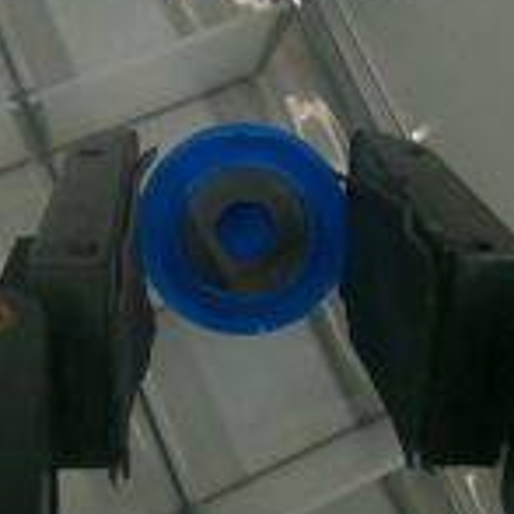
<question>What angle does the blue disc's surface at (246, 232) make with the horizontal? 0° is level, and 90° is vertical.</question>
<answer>13°</answer>
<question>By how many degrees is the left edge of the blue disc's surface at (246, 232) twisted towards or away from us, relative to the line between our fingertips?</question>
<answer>0°</answer>
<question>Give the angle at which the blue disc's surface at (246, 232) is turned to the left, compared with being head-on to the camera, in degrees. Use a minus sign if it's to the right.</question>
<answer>-6</answer>
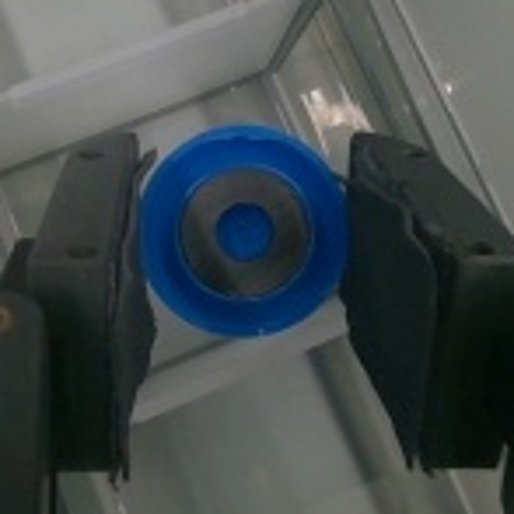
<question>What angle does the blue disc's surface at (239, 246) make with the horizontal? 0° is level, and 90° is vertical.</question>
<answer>14°</answer>
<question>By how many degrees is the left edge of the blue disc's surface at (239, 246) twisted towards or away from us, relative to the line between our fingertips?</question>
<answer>5° away</answer>
